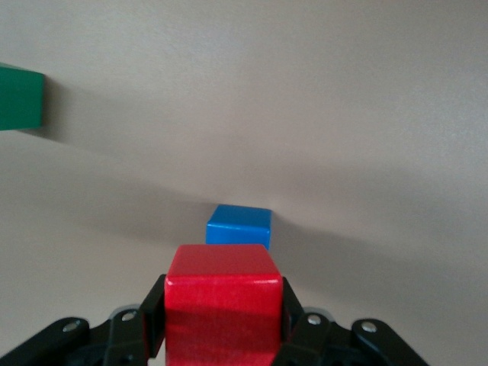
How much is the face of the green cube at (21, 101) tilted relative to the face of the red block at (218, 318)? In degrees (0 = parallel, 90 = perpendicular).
78°.
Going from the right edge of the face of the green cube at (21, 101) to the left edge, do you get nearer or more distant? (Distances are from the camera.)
Nearer.
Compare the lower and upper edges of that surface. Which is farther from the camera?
The lower edge.
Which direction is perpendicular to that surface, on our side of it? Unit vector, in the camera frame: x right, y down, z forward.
(0.95, 0.28, -0.11)
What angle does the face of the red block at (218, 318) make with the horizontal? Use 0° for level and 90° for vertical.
13°.
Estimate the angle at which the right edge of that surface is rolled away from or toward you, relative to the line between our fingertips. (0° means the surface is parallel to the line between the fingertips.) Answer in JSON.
{"direction": "away", "degrees": 4}
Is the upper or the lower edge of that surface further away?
The lower edge.
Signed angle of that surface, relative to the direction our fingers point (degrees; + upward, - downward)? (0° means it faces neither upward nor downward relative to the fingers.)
1
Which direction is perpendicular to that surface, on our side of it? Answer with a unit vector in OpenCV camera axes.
(0.08, 0.10, -0.99)
